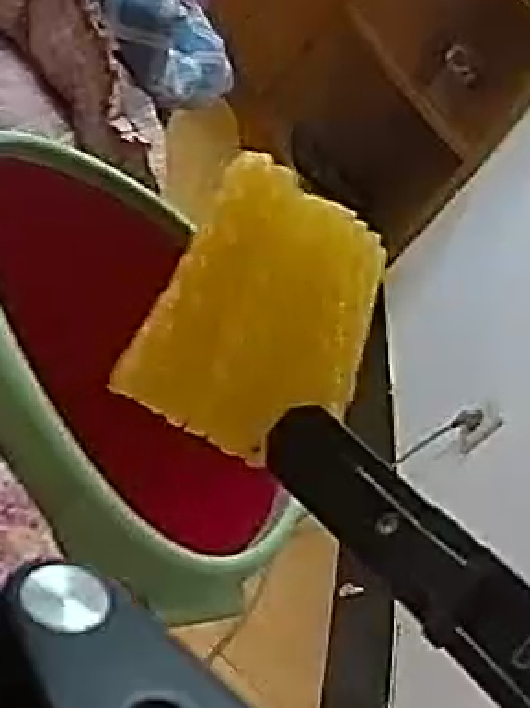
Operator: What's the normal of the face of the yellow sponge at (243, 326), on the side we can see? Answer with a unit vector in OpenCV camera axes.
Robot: x=0.64, y=0.42, z=-0.64
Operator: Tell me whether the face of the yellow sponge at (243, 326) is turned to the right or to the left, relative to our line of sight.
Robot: Right
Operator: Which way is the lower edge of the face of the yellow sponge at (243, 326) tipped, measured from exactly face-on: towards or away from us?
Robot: Away
